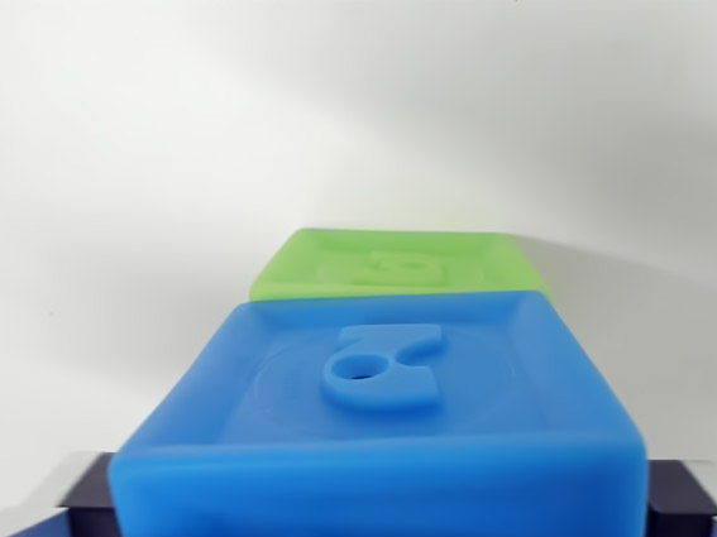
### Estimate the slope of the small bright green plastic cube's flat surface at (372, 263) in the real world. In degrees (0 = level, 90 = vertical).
86°

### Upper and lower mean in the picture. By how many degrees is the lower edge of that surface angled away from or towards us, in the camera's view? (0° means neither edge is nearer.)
74° towards

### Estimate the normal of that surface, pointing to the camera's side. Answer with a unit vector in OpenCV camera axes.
[0.05, -0.96, -0.29]

